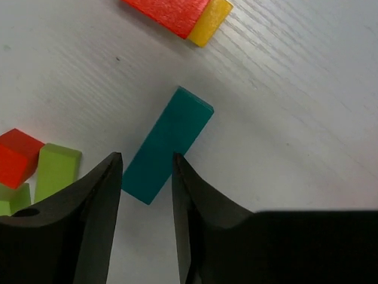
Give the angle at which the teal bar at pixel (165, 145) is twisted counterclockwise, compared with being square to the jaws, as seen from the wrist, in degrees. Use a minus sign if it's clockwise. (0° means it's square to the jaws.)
-35
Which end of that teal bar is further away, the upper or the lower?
The lower end
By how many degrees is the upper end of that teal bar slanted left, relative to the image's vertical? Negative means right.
-34
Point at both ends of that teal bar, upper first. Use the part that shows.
(197, 97) and (131, 195)
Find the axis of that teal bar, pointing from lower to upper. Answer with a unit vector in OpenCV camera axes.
[0.55, -0.78, -0.28]
